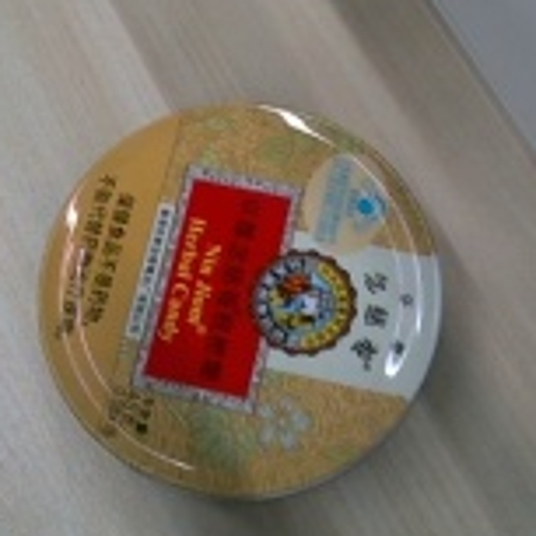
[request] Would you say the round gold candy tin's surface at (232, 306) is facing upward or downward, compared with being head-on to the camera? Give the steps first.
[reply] Normal (right, down, forward): x=0.00, y=-0.25, z=-0.97
Result: Upward.
